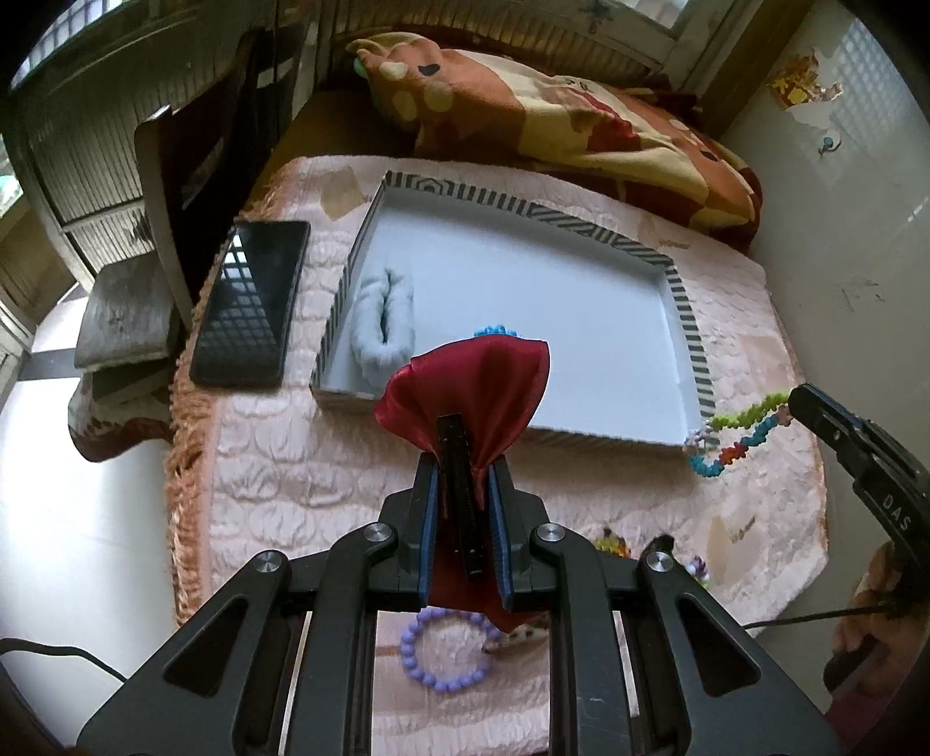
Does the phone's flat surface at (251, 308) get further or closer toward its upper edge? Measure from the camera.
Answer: further
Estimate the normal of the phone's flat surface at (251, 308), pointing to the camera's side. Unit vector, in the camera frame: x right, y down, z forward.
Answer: [0.26, -0.39, -0.88]
